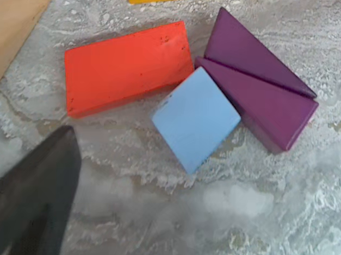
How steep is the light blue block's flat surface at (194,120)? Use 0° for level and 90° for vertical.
0 deg

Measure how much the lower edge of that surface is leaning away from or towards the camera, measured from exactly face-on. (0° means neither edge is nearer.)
towards the camera by 7 deg

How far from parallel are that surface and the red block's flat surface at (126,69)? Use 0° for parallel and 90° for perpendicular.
2 deg

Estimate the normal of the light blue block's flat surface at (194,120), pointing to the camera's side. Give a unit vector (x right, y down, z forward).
x=-0.05, y=-0.10, z=-0.99

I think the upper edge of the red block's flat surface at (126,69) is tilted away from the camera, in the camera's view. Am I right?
yes

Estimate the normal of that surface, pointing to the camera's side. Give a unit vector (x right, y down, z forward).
x=-0.06, y=-0.07, z=-1.00

